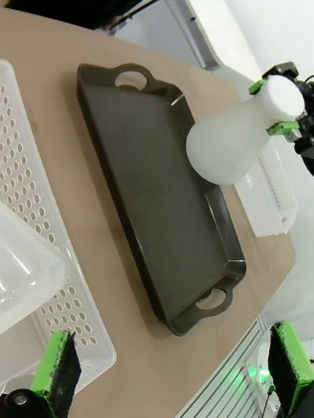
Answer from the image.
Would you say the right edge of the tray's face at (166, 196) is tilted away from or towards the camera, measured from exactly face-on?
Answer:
away from the camera
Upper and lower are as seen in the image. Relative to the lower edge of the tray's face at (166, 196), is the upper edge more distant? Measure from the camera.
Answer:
yes
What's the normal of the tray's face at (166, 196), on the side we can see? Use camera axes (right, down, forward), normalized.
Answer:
(0.77, -0.29, -0.57)
